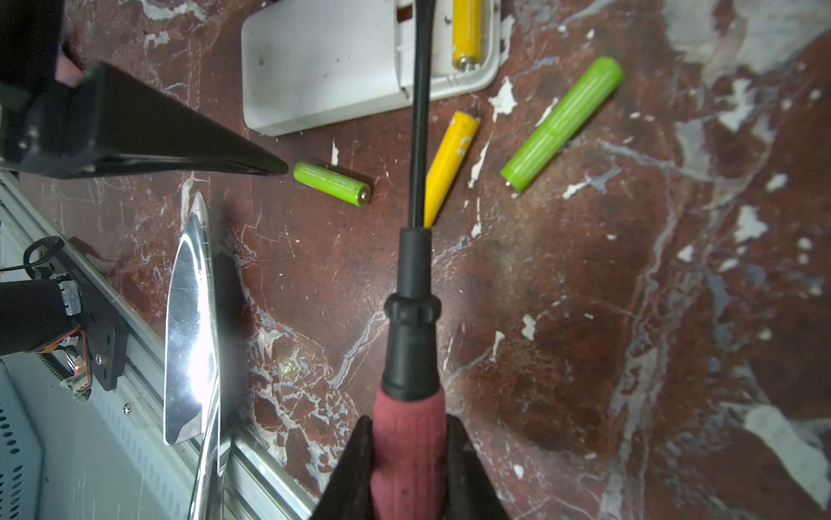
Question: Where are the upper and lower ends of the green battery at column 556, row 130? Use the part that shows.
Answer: column 618, row 63 and column 508, row 182

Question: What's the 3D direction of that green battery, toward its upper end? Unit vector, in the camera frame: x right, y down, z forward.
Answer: x=0.65, y=-0.69, z=-0.33

